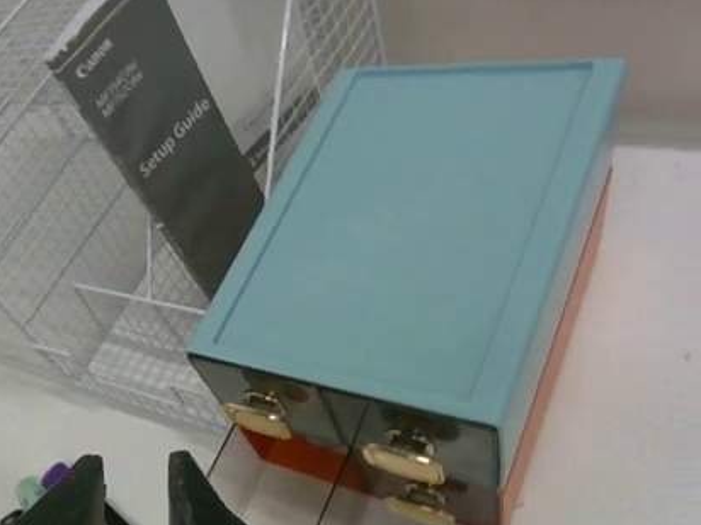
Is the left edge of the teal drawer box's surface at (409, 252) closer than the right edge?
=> No.
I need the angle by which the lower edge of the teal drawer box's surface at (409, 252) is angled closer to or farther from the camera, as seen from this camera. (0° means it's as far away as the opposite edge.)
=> 41° closer.
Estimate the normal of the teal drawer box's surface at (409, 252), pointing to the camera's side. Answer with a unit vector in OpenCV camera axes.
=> x=-0.20, y=-0.64, z=-0.74
